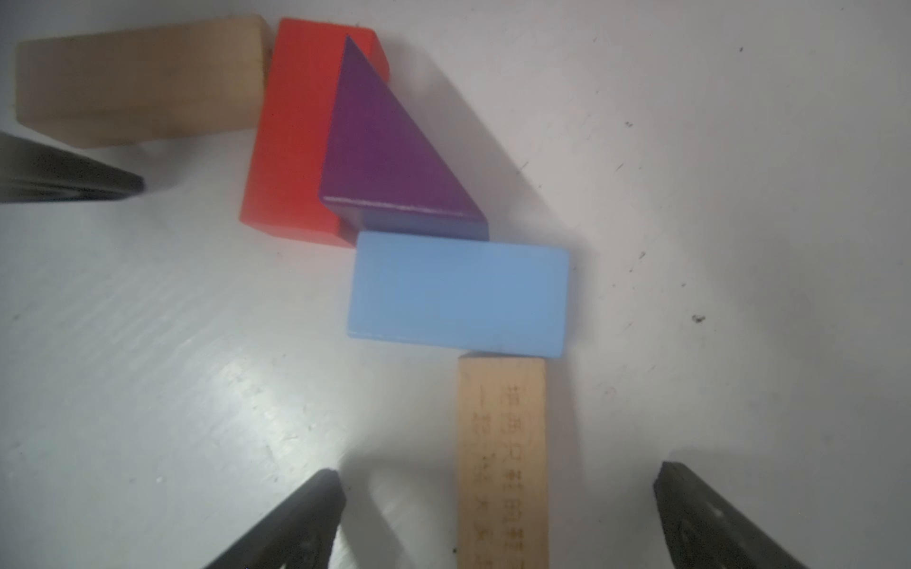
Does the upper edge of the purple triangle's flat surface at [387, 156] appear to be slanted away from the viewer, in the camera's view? yes
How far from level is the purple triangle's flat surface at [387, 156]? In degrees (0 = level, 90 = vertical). 6°
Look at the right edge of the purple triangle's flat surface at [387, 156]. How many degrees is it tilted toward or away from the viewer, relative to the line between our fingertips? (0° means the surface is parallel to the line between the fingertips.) away from the viewer by 3°
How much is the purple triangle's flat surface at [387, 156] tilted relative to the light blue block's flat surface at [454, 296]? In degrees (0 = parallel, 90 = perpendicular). 5°
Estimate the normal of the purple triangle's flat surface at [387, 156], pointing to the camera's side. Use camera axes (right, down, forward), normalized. x=0.04, y=-0.21, z=-0.98
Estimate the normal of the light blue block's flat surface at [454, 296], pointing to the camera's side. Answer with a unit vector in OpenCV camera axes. x=0.00, y=-0.14, z=-0.99
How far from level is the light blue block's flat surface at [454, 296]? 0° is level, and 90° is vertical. 1°
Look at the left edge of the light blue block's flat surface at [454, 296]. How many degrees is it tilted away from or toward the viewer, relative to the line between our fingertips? toward the viewer by 1°
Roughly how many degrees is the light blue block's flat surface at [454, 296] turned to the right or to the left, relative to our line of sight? 0°
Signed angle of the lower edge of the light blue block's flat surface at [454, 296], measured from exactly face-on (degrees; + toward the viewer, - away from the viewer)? 6
